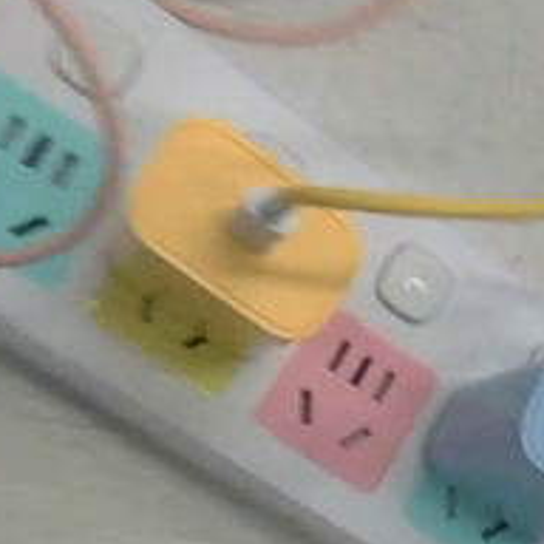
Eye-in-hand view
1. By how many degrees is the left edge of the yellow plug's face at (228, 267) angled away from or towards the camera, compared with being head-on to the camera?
Towards by 13°.
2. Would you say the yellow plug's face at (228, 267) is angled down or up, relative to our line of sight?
Up.
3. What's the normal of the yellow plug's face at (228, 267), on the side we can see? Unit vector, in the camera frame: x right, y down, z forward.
x=0.25, y=-0.18, z=-0.95
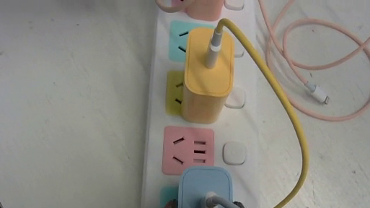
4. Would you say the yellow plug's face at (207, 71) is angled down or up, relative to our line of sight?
Up.
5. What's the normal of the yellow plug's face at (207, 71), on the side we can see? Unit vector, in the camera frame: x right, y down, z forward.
x=-0.03, y=-0.34, z=-0.94
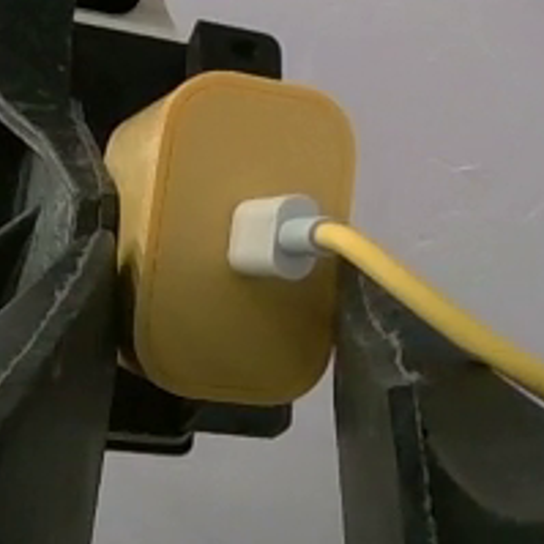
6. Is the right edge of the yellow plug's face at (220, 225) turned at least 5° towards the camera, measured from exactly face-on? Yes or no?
No.
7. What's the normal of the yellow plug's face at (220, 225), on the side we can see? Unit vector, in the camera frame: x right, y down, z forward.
x=0.28, y=-0.09, z=-0.96
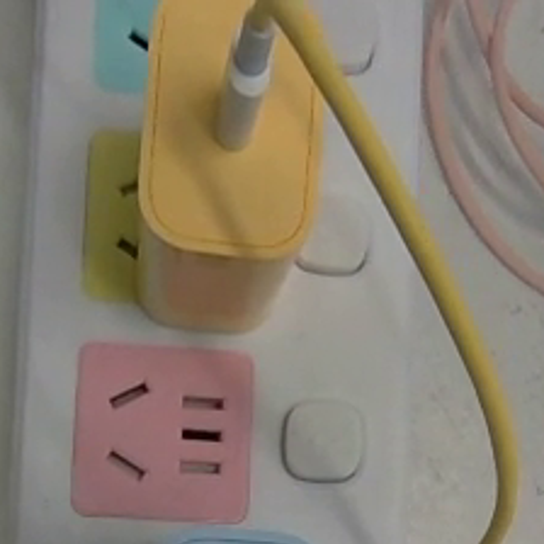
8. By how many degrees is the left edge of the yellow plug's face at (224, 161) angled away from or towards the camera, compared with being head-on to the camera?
Towards by 7°.
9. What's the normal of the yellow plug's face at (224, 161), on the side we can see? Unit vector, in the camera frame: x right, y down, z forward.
x=0.16, y=-0.30, z=-0.94
